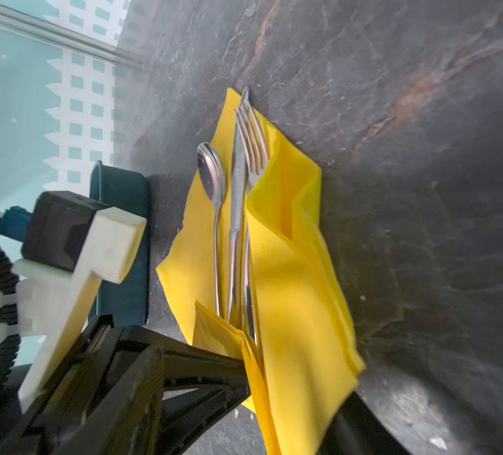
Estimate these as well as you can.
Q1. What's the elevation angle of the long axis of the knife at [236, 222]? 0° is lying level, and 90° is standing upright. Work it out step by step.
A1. Ends: upper [240, 124]; lower [233, 321]
Axis, lower to upper (right, down, forward): x=0.04, y=-1.00, z=-0.03
Up: x=-0.79, y=-0.01, z=-0.62
Result: 0°

